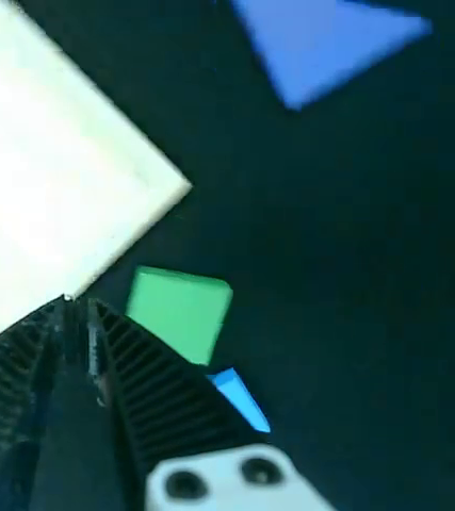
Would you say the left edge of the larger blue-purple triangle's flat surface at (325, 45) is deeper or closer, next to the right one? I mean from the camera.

closer

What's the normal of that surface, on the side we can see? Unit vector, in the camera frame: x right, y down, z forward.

x=0.22, y=0.40, z=-0.89

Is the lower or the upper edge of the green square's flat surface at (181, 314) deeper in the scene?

lower

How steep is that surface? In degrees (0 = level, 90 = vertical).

3 degrees

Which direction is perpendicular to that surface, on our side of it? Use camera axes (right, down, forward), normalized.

x=0.20, y=0.40, z=-0.89

